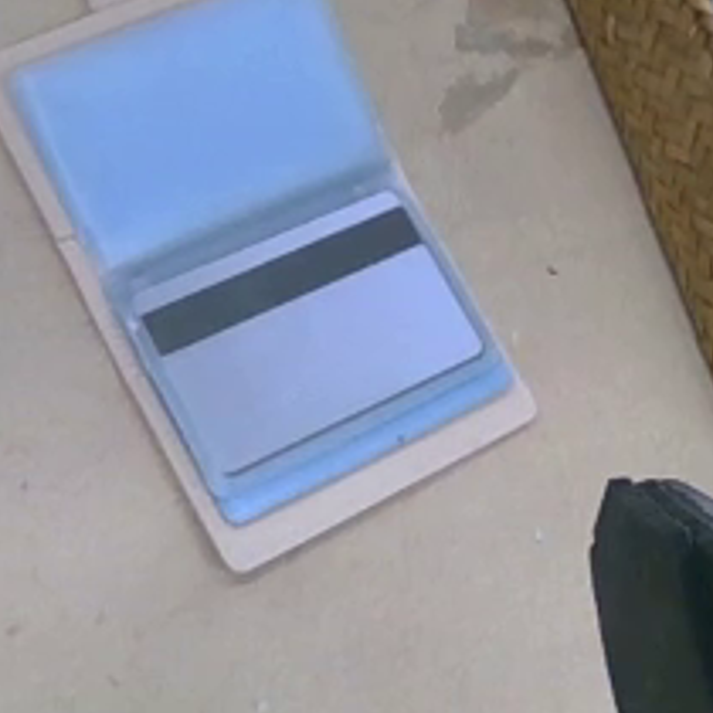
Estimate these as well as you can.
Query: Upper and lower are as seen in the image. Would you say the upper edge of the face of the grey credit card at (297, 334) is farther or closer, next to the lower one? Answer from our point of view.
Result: farther
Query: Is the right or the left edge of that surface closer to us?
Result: the left edge
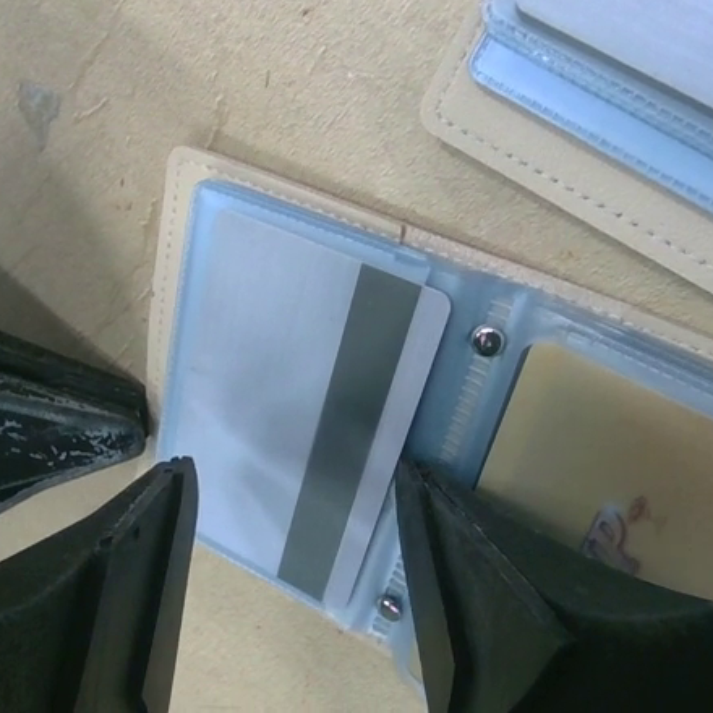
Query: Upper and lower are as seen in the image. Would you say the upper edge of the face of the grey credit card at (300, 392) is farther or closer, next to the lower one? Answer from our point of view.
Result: closer
